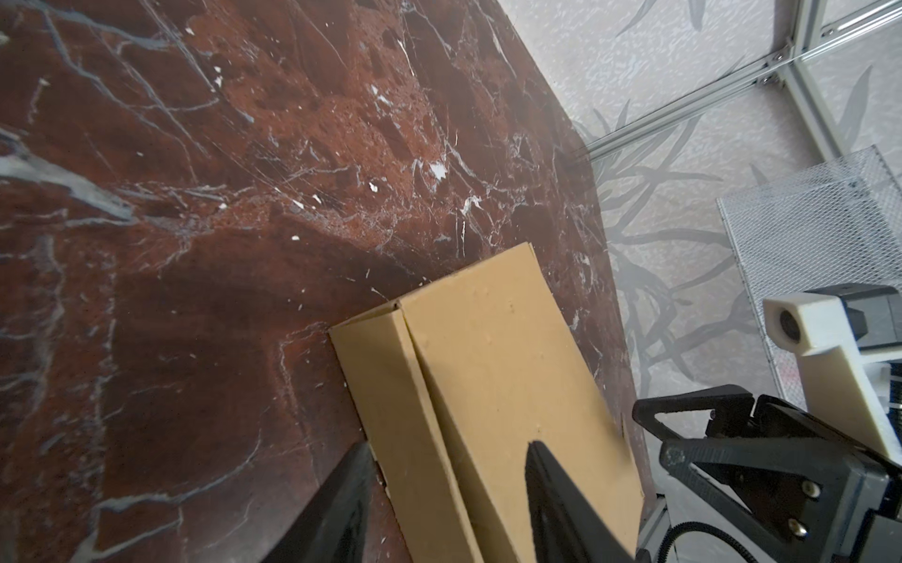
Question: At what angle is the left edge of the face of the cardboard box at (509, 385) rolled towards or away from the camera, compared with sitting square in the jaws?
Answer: 47° towards the camera.

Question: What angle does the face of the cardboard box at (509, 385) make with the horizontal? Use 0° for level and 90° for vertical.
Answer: 5°.

